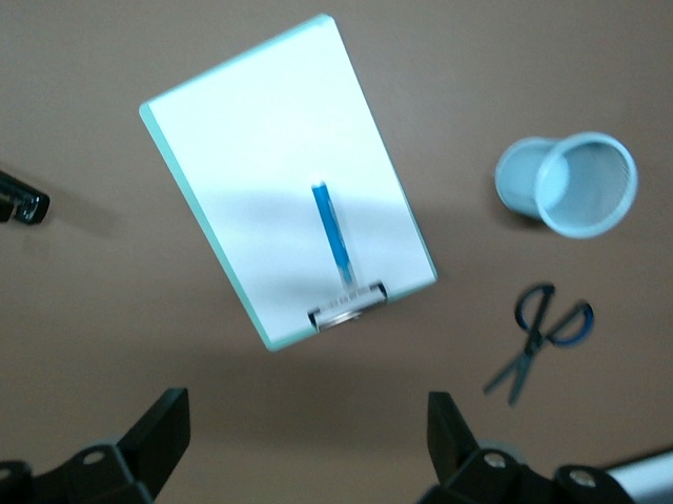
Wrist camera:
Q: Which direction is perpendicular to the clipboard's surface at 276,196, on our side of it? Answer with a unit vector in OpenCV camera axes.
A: x=0.01, y=0.23, z=-0.97
